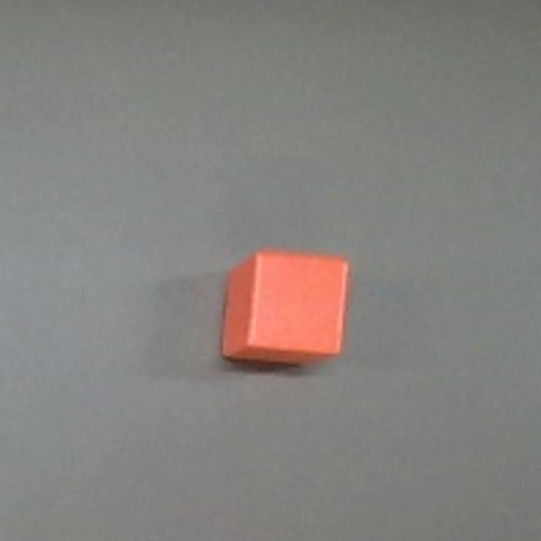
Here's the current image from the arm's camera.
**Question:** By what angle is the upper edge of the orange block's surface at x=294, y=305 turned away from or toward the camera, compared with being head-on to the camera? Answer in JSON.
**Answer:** {"direction": "away", "degrees": 7}

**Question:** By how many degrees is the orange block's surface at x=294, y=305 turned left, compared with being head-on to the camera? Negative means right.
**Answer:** -21

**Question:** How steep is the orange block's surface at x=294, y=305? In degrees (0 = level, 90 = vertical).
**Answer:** 1 deg

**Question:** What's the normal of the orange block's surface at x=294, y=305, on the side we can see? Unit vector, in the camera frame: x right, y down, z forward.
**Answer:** (0.33, -0.14, -0.93)

